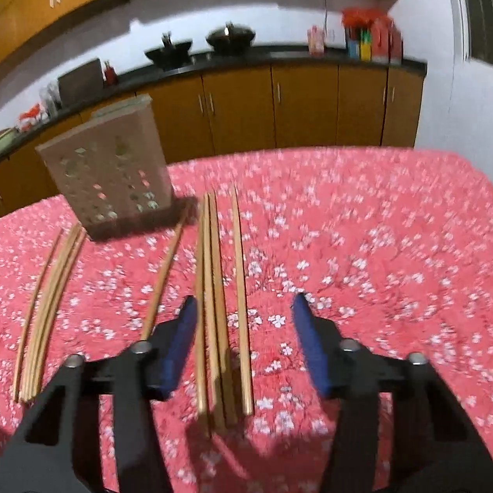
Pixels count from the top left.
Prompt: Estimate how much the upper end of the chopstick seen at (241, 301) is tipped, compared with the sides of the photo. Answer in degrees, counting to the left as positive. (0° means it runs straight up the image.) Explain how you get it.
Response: Ends: upper (234, 186); lower (249, 415)
Result: 4

